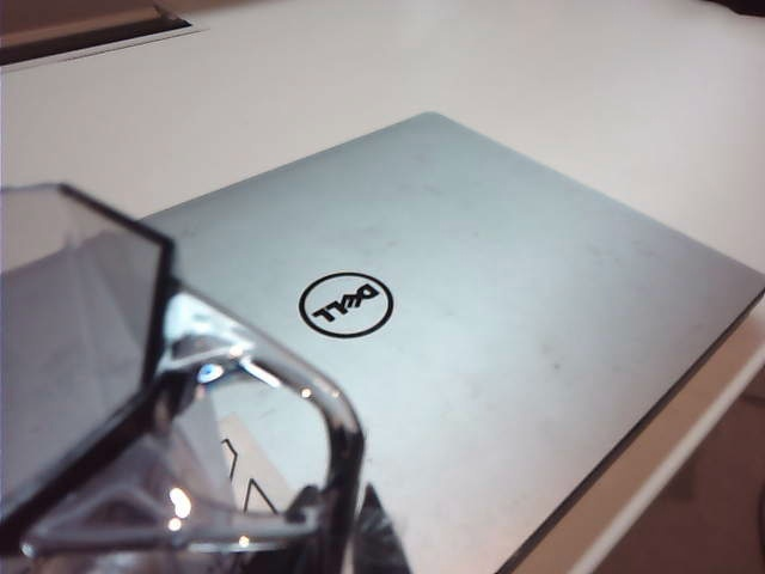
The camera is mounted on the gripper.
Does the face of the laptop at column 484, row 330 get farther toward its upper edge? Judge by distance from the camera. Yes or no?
Yes.
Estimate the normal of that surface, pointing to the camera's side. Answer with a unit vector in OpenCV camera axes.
(0.01, -0.74, -0.67)
